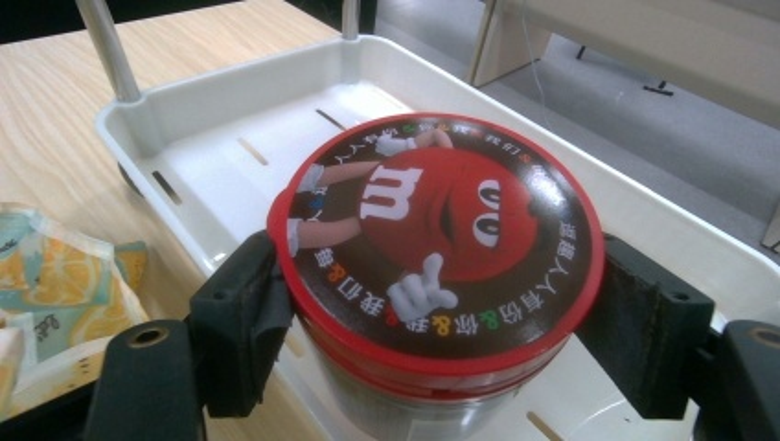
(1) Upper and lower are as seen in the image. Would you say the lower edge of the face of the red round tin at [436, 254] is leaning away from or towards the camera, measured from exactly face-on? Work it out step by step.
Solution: Normal (right, down, forward): [0.00, -0.59, -0.80]
Result: Towards.
